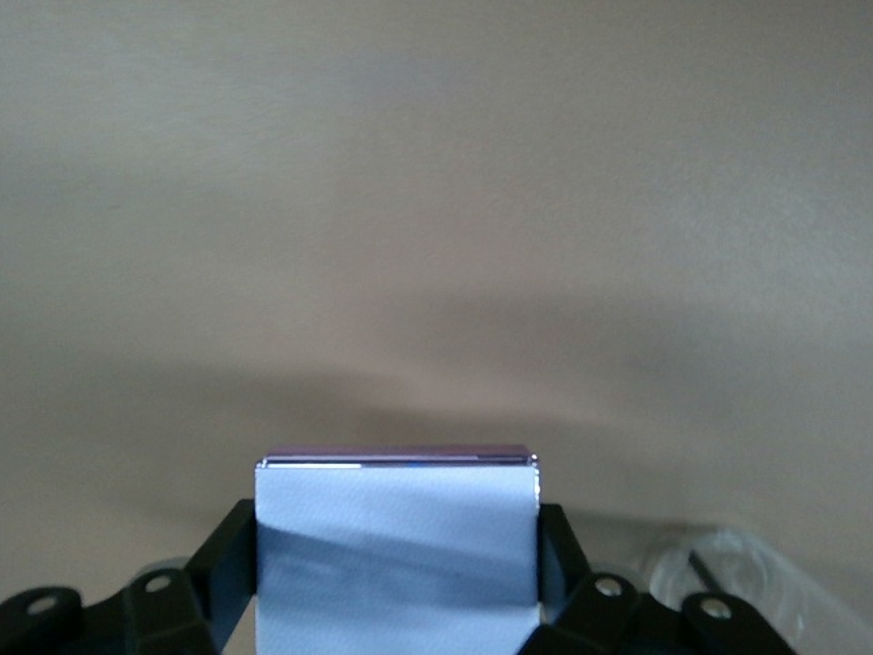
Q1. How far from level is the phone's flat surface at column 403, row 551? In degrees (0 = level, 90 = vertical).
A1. 13 degrees

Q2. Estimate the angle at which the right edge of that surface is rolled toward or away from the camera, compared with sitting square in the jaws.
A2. 0 degrees

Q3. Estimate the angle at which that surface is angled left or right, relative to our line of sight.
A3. Left by 3 degrees

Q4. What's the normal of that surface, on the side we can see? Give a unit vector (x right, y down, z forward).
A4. [0.01, -0.02, -1.00]

